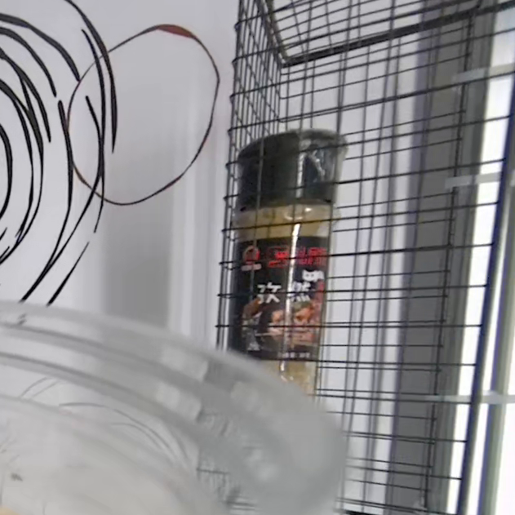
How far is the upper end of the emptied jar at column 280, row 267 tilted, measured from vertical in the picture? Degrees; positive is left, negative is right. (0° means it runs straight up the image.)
-3
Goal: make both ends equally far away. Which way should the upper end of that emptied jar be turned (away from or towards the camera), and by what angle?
Turn it towards the camera by 4°.
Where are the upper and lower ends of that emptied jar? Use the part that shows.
column 287, row 131 and column 273, row 393
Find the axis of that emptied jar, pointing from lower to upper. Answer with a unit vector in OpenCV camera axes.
[-0.02, -1.00, 0.08]
